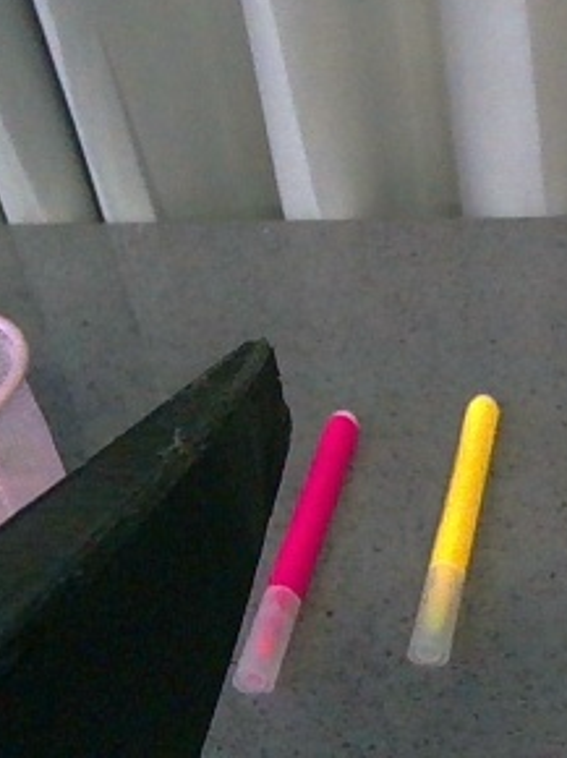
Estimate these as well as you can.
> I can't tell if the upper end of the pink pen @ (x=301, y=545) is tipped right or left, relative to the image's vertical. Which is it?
right
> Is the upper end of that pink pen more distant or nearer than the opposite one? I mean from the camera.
more distant
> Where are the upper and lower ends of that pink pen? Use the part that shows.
(x=347, y=412) and (x=249, y=694)
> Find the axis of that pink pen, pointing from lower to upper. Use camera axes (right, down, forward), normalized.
[0.28, -0.68, 0.67]
